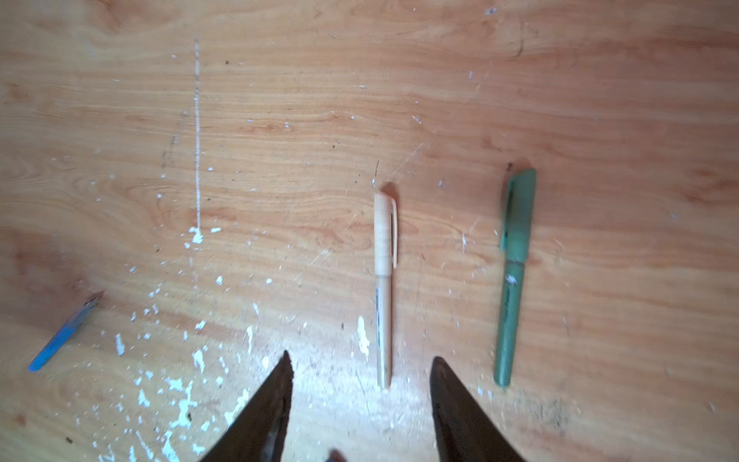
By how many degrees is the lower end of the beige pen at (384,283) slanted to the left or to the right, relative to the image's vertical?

To the left by 1°

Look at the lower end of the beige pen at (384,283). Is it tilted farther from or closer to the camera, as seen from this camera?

Farther from the camera

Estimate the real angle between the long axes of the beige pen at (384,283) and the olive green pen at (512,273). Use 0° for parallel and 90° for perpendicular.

4°

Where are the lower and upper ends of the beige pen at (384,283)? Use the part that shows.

(383,387) and (385,192)

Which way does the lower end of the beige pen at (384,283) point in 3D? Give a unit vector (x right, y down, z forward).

x=-0.01, y=1.00, z=0.08

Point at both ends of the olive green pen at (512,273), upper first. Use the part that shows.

(521,168) and (502,386)

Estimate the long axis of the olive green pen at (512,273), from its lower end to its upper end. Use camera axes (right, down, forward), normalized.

x=0.08, y=-1.00, z=-0.05

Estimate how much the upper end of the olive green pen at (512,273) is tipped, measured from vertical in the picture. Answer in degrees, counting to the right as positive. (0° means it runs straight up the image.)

5

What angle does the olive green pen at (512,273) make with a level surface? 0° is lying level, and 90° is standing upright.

1°

